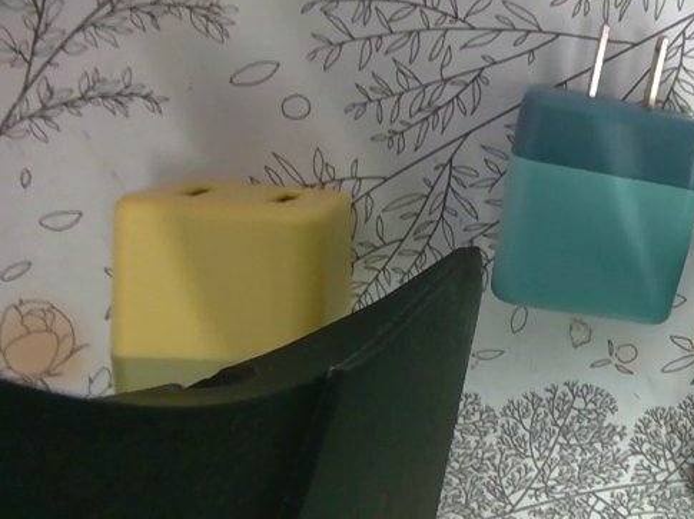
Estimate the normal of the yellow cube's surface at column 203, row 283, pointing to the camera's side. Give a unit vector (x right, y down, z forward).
[-0.25, 0.23, -0.94]
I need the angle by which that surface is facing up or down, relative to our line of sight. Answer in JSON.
{"direction": "down", "degrees": 16}
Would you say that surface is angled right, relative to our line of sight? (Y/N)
N
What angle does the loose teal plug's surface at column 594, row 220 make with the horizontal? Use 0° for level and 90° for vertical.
3°.
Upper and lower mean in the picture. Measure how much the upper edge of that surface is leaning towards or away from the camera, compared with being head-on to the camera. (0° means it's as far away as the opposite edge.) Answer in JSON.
{"direction": "towards", "degrees": 18}
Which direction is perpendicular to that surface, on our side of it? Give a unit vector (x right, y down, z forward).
[-0.29, 0.36, -0.89]
